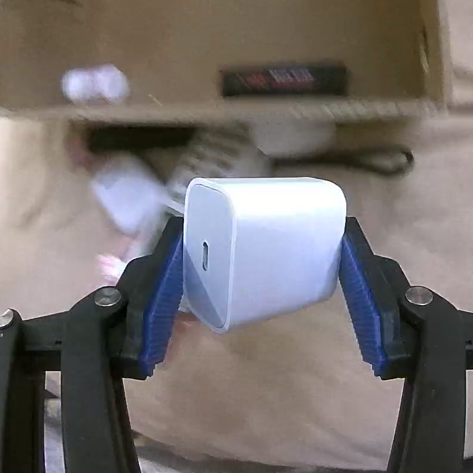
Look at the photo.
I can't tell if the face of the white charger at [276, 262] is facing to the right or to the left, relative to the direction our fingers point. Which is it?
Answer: to the right
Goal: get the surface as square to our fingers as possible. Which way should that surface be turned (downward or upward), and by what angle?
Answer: turn it 14 deg downward
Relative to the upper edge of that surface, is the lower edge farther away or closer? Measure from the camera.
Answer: farther away
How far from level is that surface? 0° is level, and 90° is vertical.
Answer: 53 deg
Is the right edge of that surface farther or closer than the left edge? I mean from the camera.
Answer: farther
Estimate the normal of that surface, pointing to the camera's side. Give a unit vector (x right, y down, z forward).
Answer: x=0.47, y=0.25, z=-0.85
